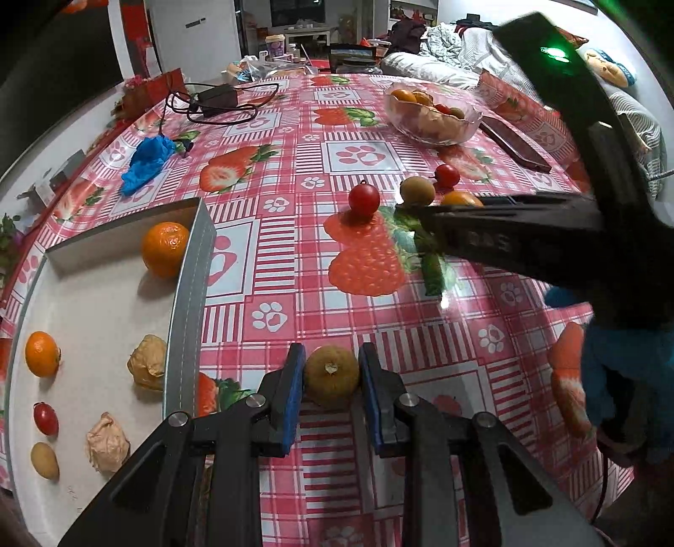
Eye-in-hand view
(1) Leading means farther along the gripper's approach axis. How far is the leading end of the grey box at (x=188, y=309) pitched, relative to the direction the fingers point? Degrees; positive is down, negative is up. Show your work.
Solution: Ends: upper (x=212, y=201); lower (x=181, y=420)
Axis, lower to upper (right, down, forward): (-0.15, -0.81, 0.57)
Fingers: (-0.03, -0.21, 0.98)
Result: -42
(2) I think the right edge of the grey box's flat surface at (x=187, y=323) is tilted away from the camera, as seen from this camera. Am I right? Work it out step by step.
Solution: Normal (right, down, forward): (0.99, -0.08, 0.15)
Result: yes
